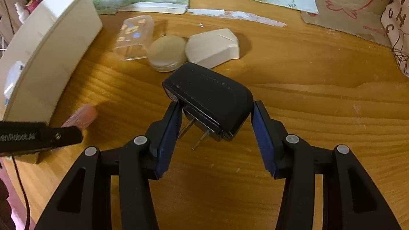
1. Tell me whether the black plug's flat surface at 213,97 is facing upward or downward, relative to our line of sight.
Up.
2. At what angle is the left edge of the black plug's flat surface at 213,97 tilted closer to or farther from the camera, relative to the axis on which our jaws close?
3 degrees farther.
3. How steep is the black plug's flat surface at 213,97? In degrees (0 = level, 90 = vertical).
6 degrees.
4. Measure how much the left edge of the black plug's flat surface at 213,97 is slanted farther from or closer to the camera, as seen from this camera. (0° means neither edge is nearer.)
4 degrees farther.
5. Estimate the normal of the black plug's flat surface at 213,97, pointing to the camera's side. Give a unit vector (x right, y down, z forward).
(-0.11, -0.40, -0.91)
